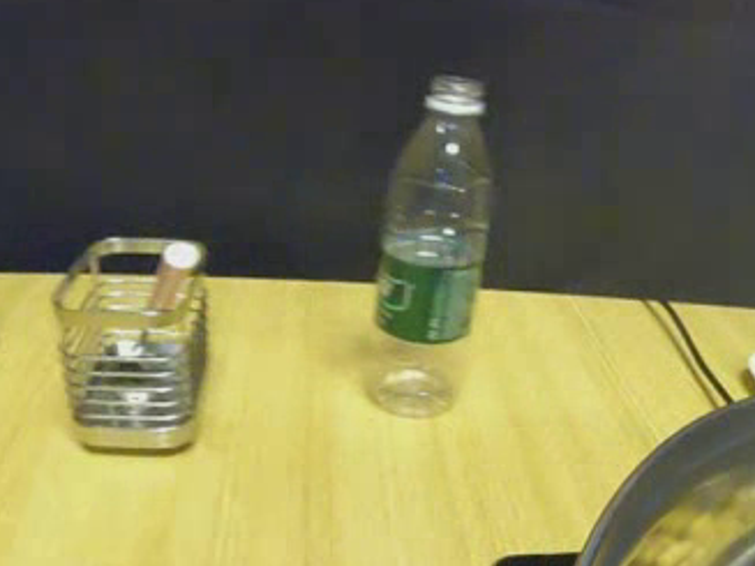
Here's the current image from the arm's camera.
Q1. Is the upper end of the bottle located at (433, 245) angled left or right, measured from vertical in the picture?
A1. Right

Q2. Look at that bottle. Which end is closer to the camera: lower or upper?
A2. Upper

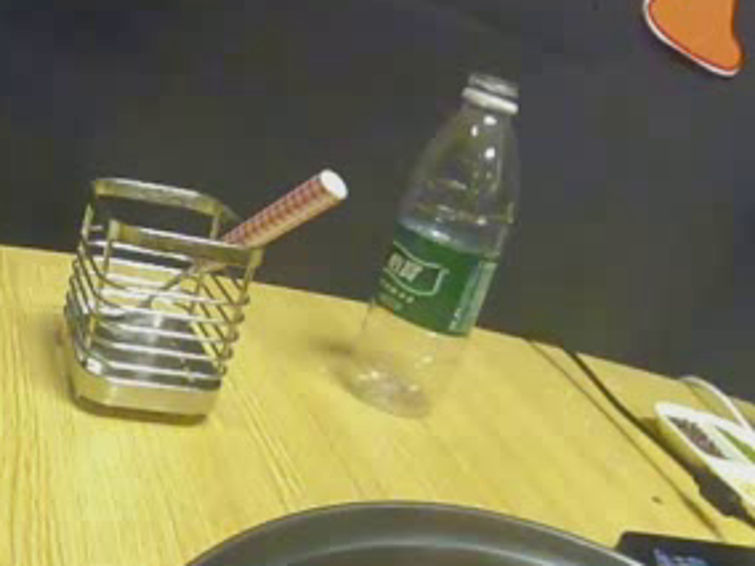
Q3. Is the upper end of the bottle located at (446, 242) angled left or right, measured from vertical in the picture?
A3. Right

